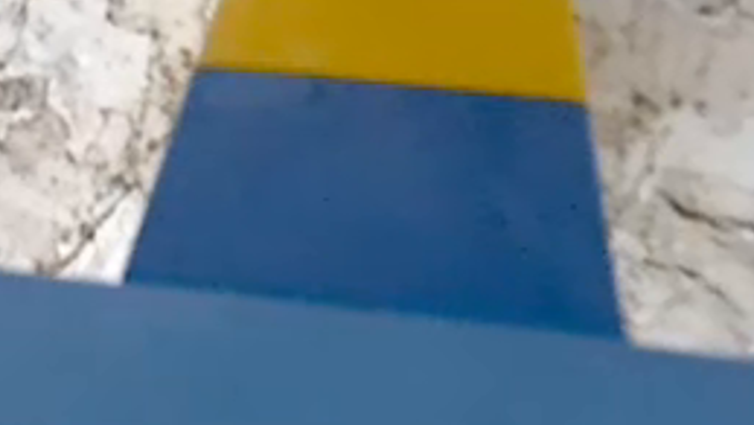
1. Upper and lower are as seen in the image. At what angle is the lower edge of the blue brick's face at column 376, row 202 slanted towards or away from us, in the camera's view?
towards by 58°
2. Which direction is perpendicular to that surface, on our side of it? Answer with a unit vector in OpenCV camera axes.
[0.05, -0.85, -0.53]
